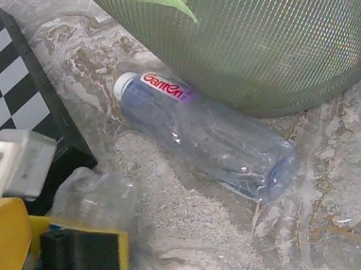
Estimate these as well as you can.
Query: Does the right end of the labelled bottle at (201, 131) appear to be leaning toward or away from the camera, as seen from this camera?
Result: toward the camera
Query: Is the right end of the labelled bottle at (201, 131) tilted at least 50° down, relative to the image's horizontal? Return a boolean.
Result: false
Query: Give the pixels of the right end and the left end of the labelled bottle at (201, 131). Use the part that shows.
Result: (288, 185) and (118, 78)
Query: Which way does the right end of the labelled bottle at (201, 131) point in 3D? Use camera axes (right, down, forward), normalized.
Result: (0.70, 0.47, -0.54)
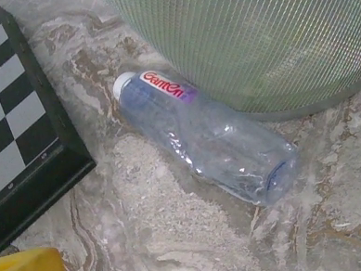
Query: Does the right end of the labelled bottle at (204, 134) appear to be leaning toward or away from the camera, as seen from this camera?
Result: toward the camera
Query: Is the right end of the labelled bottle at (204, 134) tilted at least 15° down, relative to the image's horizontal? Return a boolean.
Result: true
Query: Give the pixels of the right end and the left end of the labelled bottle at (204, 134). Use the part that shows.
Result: (288, 190) and (118, 77)
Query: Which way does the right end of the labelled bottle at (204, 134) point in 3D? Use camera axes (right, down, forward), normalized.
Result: (0.66, 0.47, -0.59)
